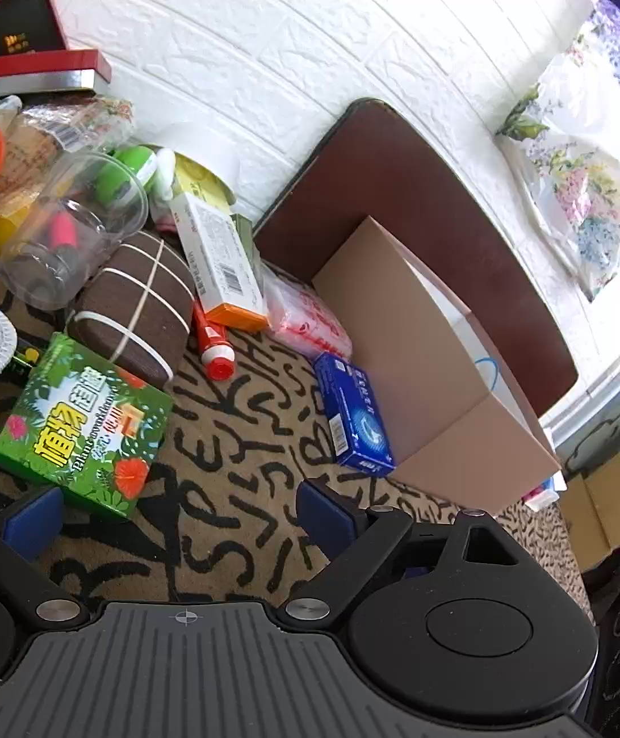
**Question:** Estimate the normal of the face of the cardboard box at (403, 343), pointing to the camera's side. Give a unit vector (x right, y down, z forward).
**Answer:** [-0.73, -0.36, -0.58]

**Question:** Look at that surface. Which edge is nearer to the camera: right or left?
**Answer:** Right

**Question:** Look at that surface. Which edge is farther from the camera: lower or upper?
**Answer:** Upper

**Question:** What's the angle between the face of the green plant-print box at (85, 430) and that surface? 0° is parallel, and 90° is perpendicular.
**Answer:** 86°

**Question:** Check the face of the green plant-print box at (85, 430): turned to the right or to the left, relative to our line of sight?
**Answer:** Right

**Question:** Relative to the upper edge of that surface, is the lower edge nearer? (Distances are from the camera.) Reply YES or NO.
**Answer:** YES

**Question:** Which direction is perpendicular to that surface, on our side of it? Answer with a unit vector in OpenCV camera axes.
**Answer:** [0.73, -0.37, -0.57]

